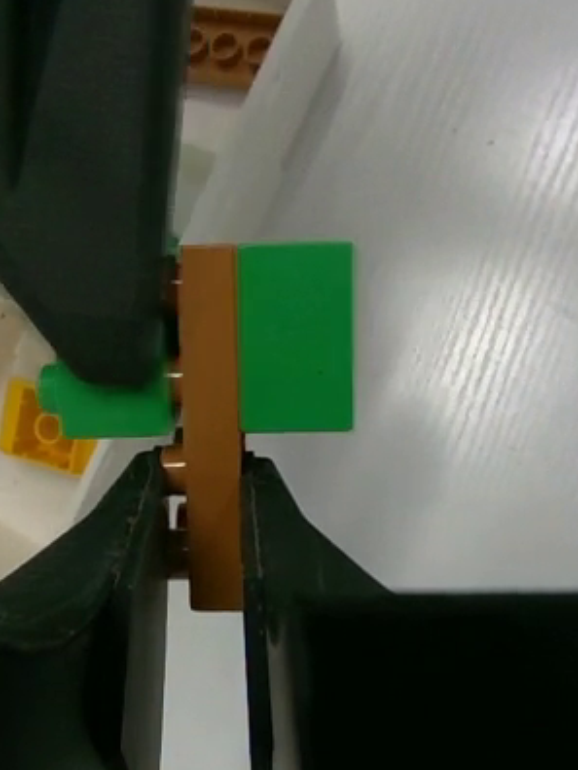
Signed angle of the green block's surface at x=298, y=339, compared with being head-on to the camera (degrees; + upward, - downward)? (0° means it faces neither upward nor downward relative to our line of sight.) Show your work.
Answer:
Normal (right, down, forward): [0.03, 0.13, -0.99]
Result: -4
